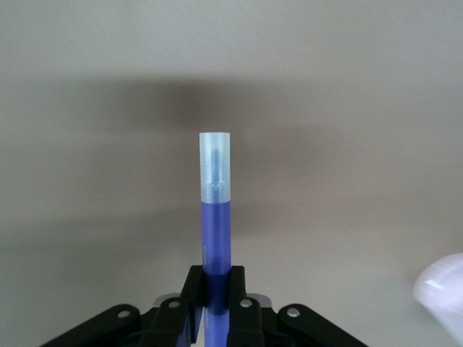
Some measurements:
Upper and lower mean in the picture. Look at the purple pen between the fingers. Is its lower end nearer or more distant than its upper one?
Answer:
more distant
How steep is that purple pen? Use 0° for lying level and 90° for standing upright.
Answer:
18 degrees
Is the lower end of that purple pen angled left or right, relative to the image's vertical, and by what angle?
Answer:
1 degree right
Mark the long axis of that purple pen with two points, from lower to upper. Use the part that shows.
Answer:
(218, 346) and (214, 132)
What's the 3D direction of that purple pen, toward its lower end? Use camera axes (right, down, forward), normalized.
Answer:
(0.01, 0.99, 0.10)
